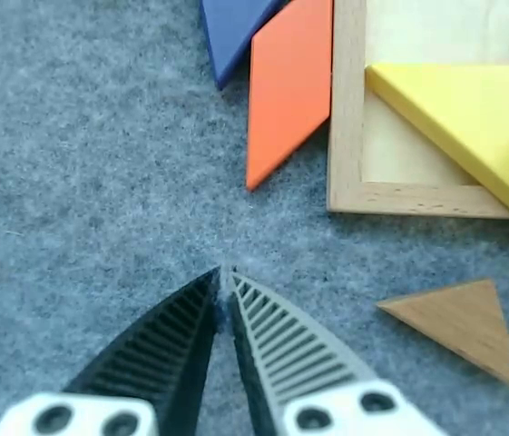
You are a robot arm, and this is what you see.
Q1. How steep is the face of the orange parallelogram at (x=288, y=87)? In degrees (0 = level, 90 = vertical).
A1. 2 degrees

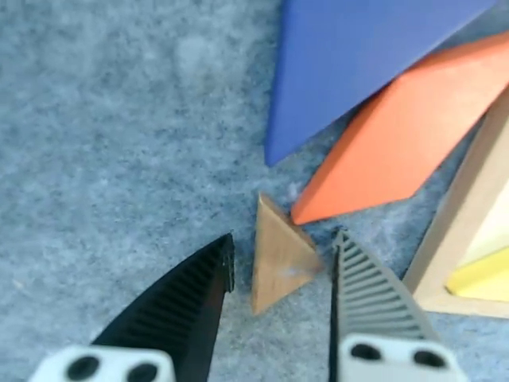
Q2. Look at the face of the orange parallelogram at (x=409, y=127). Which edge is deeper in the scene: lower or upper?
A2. the lower edge

